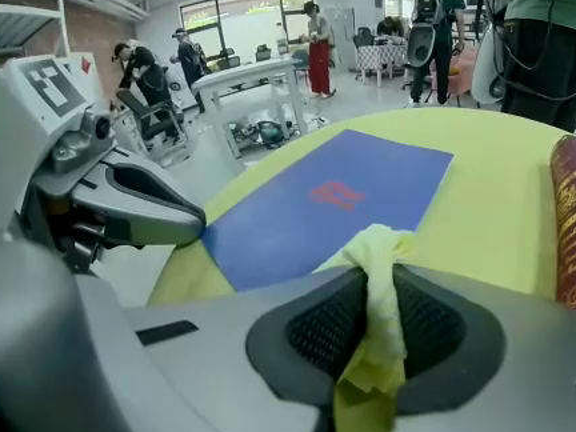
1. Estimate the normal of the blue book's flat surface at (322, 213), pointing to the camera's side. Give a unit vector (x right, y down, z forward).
[-0.34, -0.63, -0.69]
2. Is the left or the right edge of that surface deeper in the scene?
left
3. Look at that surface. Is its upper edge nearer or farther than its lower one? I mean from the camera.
farther
